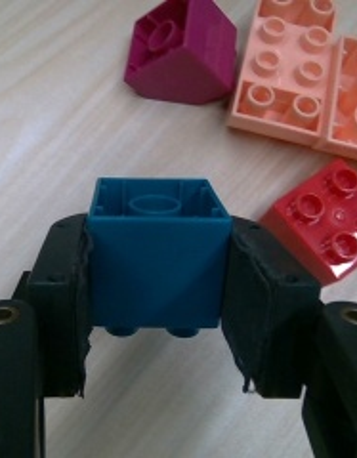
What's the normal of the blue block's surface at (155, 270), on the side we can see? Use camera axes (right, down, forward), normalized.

x=0.12, y=0.25, z=-0.96

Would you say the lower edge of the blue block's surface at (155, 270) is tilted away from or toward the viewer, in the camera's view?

Away.

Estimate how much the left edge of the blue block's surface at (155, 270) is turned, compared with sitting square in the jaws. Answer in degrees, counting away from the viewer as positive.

1

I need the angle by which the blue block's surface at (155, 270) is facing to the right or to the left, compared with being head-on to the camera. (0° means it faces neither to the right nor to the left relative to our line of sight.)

4° right.

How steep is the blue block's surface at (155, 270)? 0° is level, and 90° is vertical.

34°.

